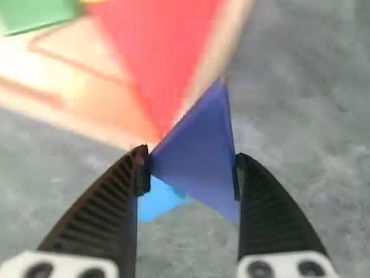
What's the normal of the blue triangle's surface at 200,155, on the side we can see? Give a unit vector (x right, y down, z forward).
[-0.28, 0.54, -0.80]
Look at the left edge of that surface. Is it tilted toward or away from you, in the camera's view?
away
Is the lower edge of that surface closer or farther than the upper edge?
farther
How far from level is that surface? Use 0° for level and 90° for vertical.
14°
